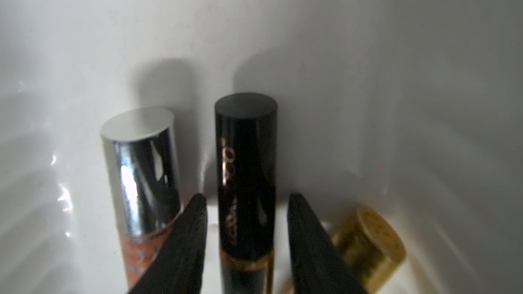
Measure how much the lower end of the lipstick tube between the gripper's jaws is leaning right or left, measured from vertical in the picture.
0°.
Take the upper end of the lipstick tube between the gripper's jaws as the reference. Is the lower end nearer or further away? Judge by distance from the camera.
Further away.
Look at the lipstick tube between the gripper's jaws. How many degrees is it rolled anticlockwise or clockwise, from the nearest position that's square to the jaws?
Anticlockwise by 1°.
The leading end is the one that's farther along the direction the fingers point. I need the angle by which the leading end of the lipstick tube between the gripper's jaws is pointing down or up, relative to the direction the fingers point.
Up by 76°.
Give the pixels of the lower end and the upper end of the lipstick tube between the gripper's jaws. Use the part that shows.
(248, 293) and (246, 92)
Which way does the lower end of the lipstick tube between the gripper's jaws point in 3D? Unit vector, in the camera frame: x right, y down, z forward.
x=-0.01, y=0.88, z=0.48
